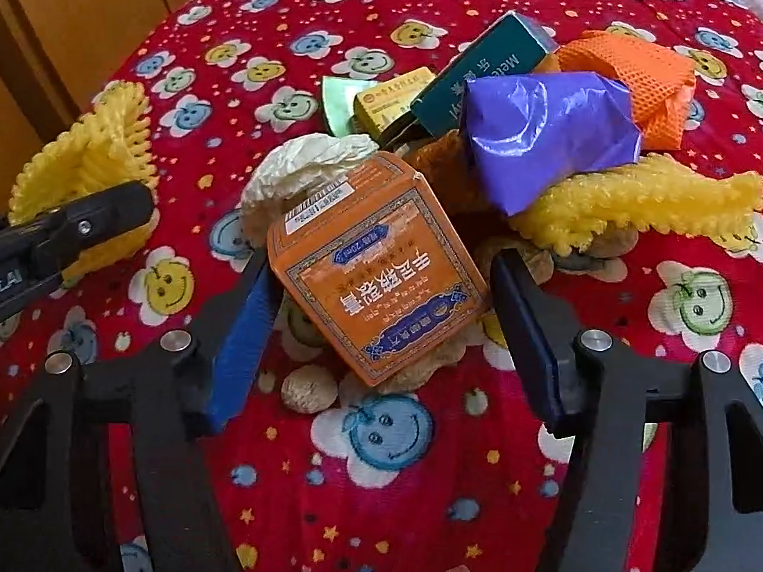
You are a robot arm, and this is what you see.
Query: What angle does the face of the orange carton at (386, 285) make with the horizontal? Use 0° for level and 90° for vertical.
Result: 52°.
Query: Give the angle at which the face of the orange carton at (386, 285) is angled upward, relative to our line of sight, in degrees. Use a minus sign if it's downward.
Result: -21
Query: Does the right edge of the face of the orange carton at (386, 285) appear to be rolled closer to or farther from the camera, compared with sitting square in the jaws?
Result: Farther.
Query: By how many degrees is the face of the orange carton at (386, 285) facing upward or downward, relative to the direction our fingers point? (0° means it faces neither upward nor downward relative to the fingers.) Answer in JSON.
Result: {"direction": "up", "degrees": 12}
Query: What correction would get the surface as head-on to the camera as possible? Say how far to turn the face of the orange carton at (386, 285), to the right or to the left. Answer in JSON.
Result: {"turn": "left", "degrees": 12}
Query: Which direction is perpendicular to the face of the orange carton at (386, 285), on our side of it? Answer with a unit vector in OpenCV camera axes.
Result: (0.18, 0.36, -0.92)
